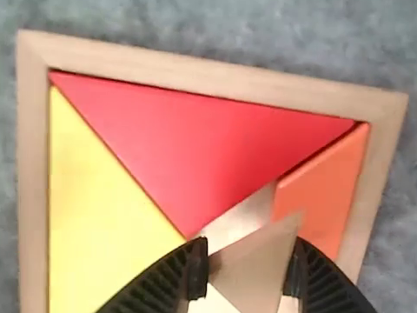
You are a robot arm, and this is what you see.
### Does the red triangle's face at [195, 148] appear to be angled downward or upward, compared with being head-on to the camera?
Down.

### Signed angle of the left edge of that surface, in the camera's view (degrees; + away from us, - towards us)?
7

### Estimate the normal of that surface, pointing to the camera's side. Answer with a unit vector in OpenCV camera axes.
[-0.09, 0.28, -0.96]

